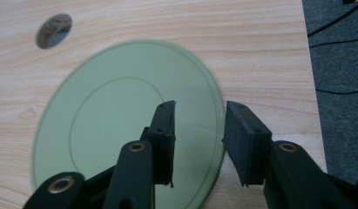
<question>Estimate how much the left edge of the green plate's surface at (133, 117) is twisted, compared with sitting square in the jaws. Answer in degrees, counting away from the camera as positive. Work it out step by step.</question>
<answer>Normal (right, down, forward): x=-0.27, y=-0.35, z=-0.90
Line between the fingertips: x=1.00, y=0.01, z=-0.02
Result: 15</answer>
